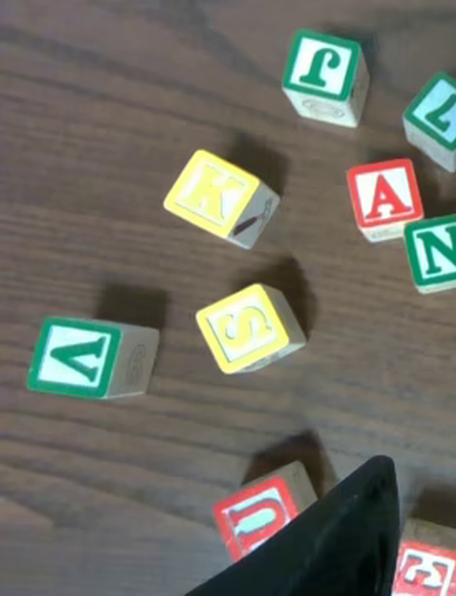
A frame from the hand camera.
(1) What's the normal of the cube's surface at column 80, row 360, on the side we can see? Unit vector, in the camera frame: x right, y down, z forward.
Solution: [-0.35, -0.10, -0.93]
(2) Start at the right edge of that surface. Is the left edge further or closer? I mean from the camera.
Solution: further
